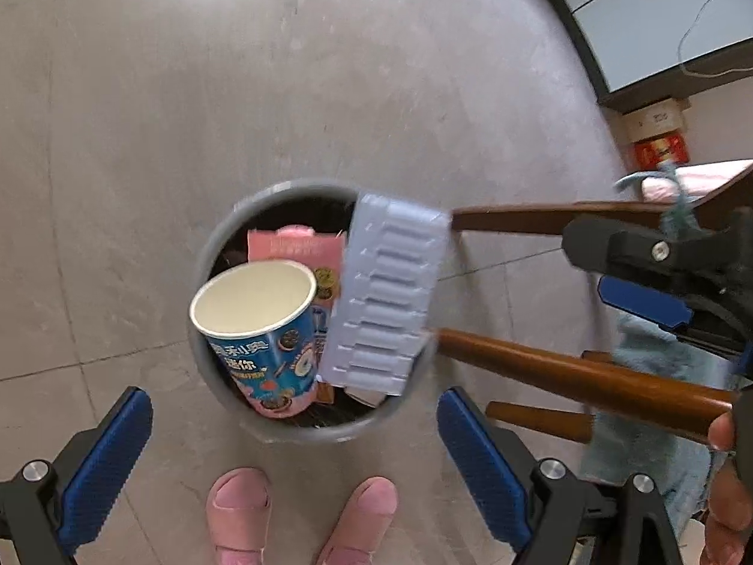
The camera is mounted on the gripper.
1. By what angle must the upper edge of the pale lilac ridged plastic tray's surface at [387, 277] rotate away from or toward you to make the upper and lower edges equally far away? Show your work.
Normal (right, down, forward): x=0.21, y=0.09, z=-0.97
Result: turn it away from me by 5°
